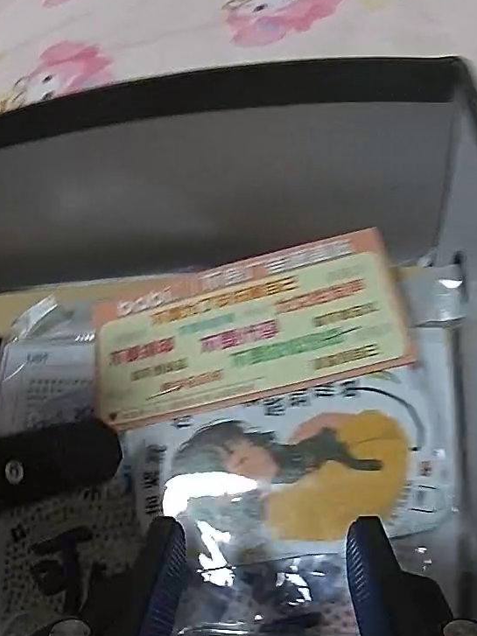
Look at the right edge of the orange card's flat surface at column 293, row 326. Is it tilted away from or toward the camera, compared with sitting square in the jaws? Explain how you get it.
Normal (right, down, forward): (-0.21, -0.32, -0.93)
Line between the fingertips: (1.00, 0.00, -0.05)
Result: toward the camera
